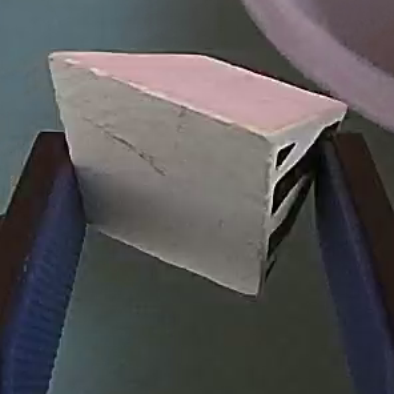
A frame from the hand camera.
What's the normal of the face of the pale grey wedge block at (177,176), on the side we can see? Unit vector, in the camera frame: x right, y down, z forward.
x=-0.41, y=0.65, z=-0.64
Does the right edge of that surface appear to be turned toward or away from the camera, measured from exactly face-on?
Toward.
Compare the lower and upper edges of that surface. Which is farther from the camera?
Lower.
